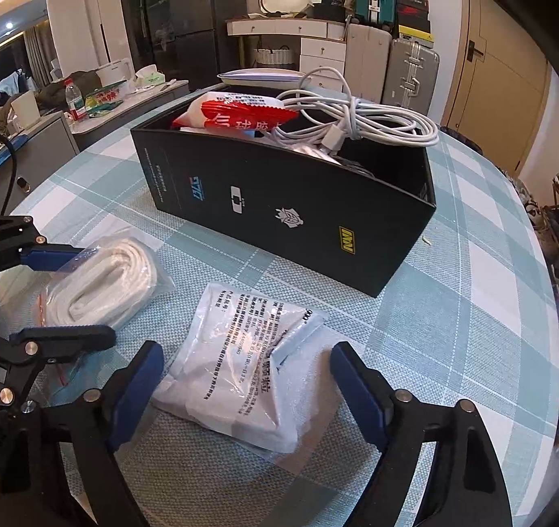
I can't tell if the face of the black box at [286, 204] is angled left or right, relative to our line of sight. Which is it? left
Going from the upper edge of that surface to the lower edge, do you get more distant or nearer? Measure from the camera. more distant
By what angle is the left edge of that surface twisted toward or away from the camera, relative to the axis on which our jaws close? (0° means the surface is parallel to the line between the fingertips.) 29 deg away
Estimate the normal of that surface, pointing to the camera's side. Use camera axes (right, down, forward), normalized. x=-0.42, y=0.71, z=-0.57
